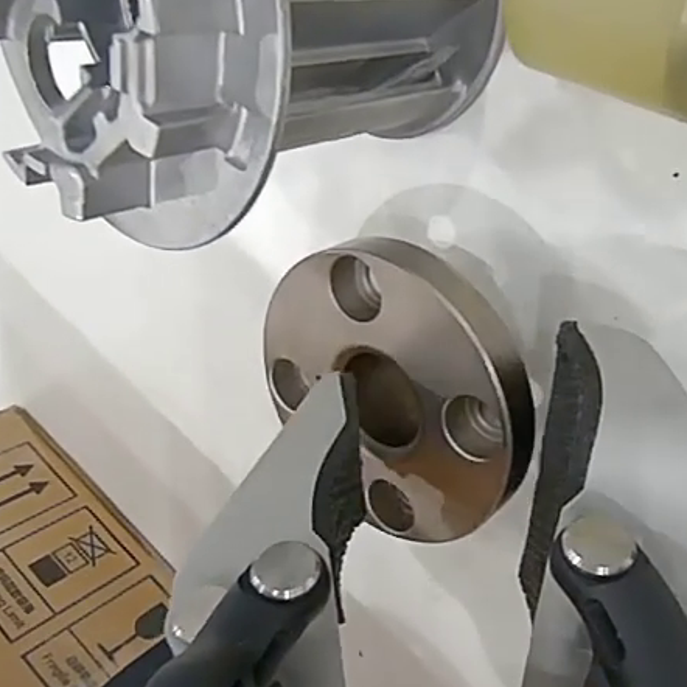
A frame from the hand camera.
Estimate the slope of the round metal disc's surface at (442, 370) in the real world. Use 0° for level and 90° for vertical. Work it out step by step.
Normal (right, down, forward): x=-0.65, y=0.31, z=-0.70
Up: x=-0.70, y=0.36, z=-0.62
Result: 6 degrees
